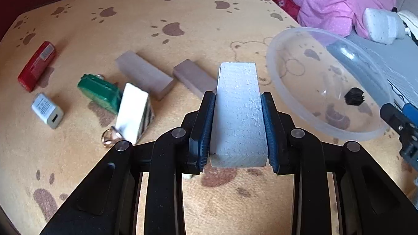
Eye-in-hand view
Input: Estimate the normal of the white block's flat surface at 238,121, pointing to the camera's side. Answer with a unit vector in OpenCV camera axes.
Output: (-0.08, -0.61, -0.79)
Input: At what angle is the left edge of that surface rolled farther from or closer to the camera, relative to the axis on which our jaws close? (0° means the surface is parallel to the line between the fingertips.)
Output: closer by 1°
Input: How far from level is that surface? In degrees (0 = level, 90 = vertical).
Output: 11°
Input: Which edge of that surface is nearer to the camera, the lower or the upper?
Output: lower
